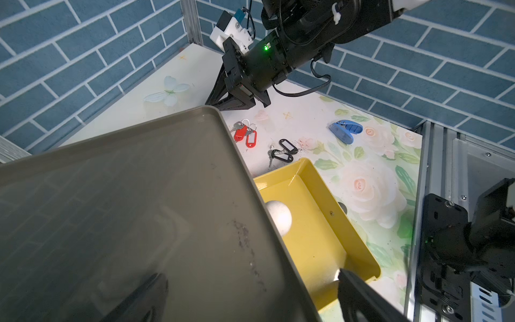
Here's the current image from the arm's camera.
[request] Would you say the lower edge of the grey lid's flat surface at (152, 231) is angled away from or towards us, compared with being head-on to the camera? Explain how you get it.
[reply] Normal (right, down, forward): x=0.05, y=-0.52, z=-0.85
Result: towards
